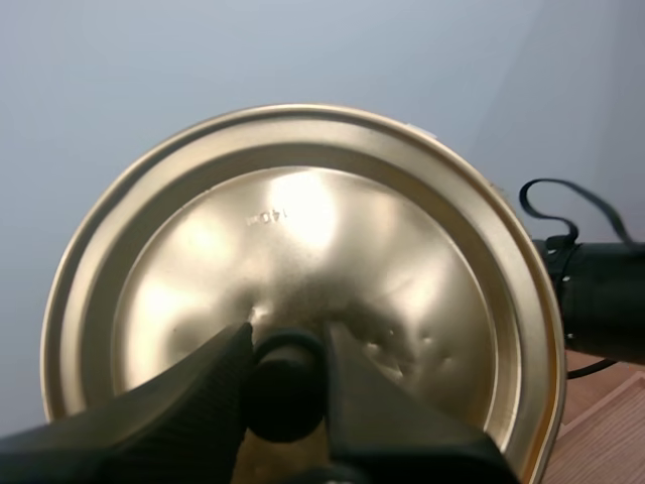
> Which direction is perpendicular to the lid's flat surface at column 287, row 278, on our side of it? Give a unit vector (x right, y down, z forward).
(-0.05, 0.01, -1.00)
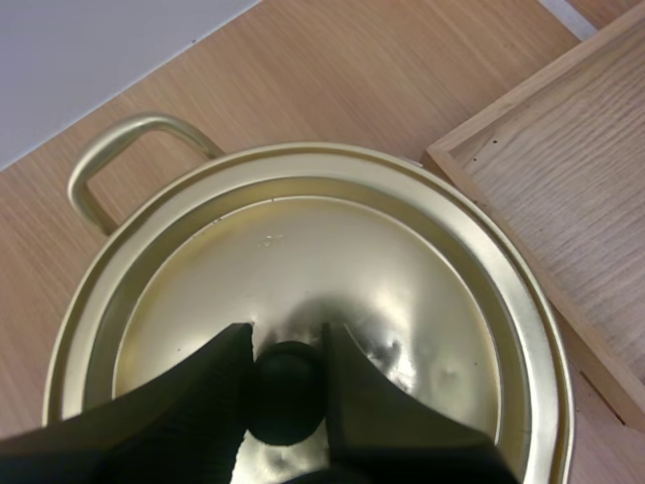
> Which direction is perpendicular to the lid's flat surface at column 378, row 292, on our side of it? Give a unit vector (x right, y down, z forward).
(-0.13, -0.19, -0.97)
